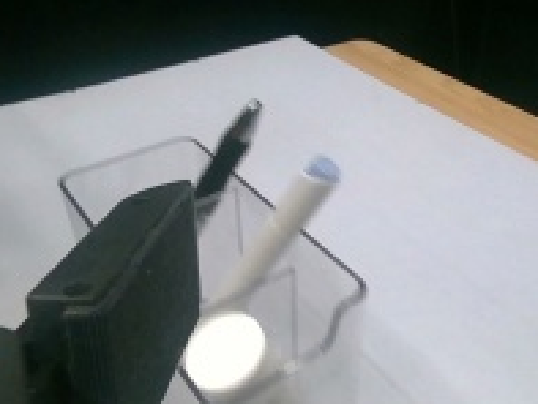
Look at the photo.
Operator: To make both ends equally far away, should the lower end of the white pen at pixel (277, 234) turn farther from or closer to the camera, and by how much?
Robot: turn it 41° closer to the camera
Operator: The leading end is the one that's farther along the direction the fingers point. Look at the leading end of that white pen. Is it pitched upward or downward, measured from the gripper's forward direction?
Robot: downward
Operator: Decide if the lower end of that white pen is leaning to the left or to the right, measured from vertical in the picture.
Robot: to the left
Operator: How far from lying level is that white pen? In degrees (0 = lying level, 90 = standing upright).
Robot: 60°
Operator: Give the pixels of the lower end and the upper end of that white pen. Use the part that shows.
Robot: (218, 309) and (333, 161)
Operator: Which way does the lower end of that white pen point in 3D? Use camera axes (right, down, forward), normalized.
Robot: x=-0.46, y=0.64, z=0.62
